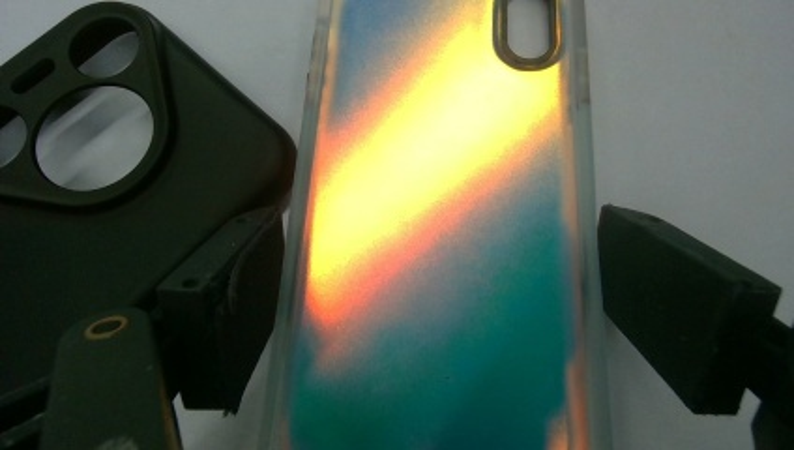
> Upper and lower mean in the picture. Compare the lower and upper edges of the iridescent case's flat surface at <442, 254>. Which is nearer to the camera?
lower
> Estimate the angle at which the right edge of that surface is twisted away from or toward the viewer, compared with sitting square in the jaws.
0 degrees
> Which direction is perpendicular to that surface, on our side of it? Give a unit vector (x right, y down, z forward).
x=-0.01, y=-0.24, z=-0.97
